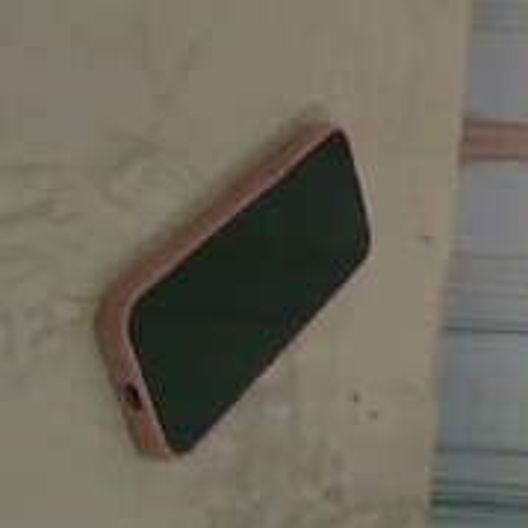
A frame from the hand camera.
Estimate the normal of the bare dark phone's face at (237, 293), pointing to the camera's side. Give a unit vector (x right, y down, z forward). (0.84, 0.09, -0.54)
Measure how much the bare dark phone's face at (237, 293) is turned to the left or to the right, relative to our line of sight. Right by 56 degrees
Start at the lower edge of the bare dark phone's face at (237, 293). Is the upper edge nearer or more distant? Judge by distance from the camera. Nearer
